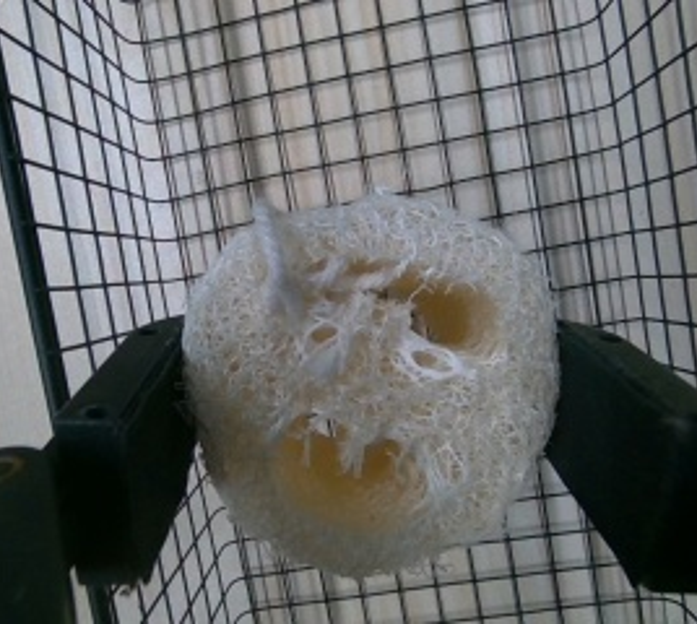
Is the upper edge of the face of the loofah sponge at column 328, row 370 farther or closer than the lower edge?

Closer

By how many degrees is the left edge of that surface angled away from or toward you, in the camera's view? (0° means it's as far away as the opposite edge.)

4 deg toward me

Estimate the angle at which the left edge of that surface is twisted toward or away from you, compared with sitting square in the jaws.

2 deg toward me

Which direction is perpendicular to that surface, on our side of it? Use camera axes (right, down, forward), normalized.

[0.10, 0.18, -0.98]

